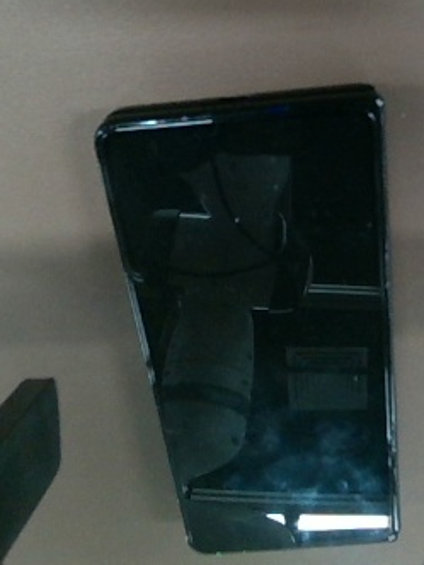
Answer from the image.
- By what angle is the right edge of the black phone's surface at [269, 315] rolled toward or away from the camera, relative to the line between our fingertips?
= Away by 1°
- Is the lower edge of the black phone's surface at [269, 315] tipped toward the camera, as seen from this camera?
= No
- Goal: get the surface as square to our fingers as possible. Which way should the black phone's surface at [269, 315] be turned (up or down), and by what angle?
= Turn it up by 16°
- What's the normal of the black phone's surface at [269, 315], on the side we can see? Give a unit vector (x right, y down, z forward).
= [-0.09, 0.55, -0.83]
